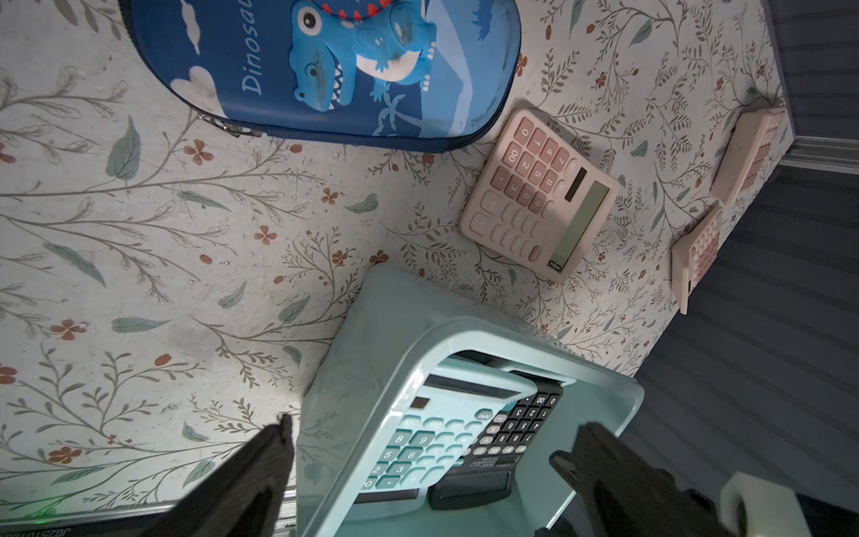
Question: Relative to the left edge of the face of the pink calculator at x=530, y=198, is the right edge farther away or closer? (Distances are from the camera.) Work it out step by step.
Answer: Normal (right, down, forward): (0.30, 0.38, -0.87)
Result: Farther away

